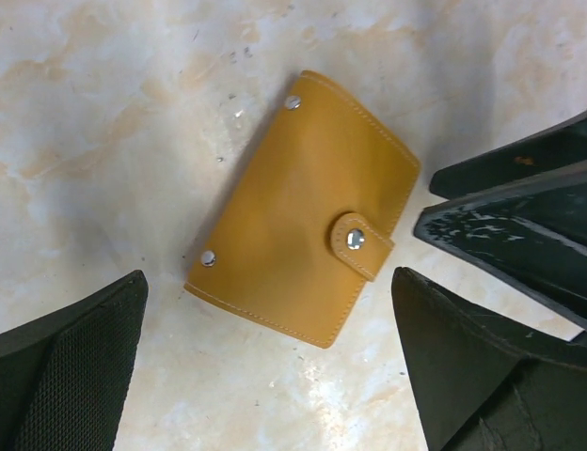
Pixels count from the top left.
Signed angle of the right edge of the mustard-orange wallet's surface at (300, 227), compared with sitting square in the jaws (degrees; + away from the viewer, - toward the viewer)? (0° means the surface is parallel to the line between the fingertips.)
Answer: 18
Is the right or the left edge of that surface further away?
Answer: The right edge
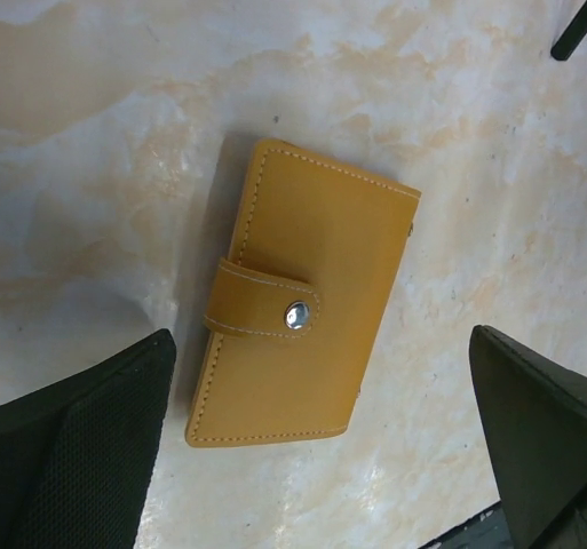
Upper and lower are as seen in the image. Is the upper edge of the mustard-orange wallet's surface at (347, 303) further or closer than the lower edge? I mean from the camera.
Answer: Closer
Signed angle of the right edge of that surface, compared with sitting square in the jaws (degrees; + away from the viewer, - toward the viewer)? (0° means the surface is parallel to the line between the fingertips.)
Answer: 38
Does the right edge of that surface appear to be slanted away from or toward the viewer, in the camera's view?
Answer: Away from the viewer
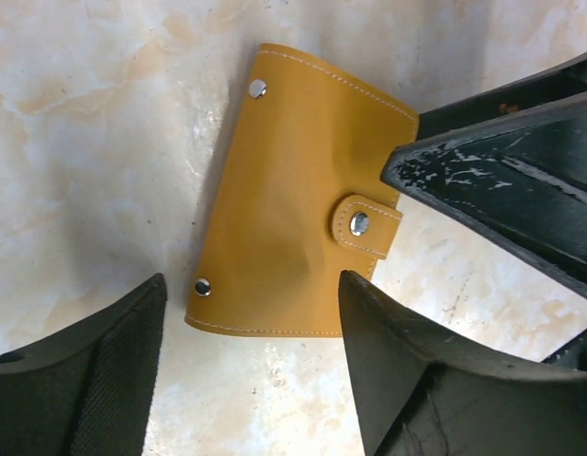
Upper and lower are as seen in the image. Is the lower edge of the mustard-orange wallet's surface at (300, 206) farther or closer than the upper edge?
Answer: Farther
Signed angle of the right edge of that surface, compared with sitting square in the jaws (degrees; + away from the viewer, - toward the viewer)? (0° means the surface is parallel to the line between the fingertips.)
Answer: 23
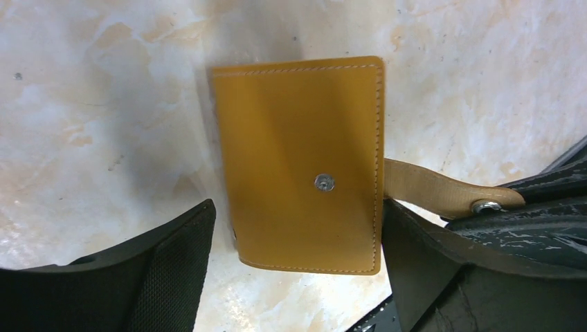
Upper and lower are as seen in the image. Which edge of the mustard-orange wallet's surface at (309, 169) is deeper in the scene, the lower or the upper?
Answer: The lower edge
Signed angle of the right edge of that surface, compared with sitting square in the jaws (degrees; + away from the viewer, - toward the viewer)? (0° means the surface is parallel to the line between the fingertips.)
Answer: -15
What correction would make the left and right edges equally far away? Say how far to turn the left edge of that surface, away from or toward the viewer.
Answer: Turn it toward the viewer by 14 degrees
